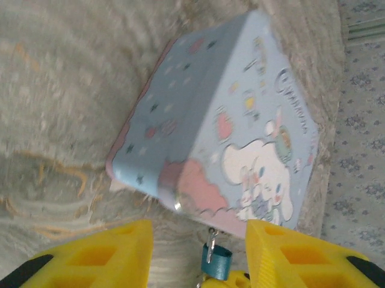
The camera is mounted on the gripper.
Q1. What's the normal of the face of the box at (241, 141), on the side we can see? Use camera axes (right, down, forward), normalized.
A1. (0.70, 0.13, -0.70)

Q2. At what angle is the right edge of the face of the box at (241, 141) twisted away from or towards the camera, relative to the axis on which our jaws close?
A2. away by 46 deg

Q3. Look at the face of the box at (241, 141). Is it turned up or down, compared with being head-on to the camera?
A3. down

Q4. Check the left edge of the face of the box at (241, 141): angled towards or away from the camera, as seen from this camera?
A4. towards

